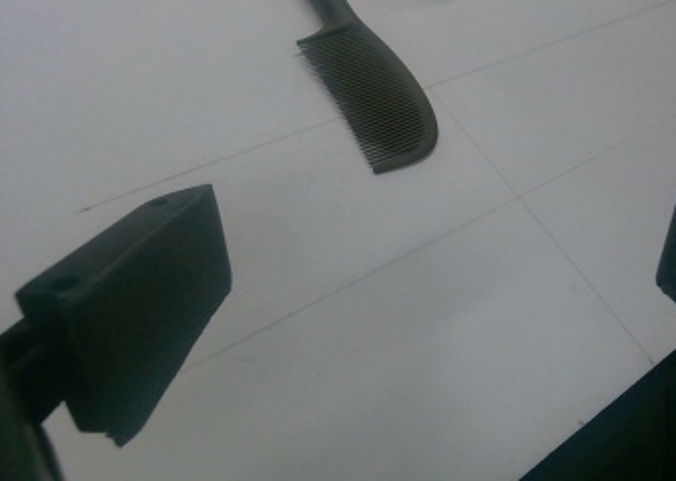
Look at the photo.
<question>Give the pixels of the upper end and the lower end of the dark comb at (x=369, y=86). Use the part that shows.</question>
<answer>(x=312, y=0) and (x=419, y=160)</answer>
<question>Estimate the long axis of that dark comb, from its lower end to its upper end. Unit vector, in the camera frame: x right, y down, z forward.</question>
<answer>x=-0.45, y=-0.81, z=0.37</answer>
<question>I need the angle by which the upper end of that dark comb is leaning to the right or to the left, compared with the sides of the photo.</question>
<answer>left by 34°</answer>
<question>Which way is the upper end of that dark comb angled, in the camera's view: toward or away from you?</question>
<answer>away</answer>
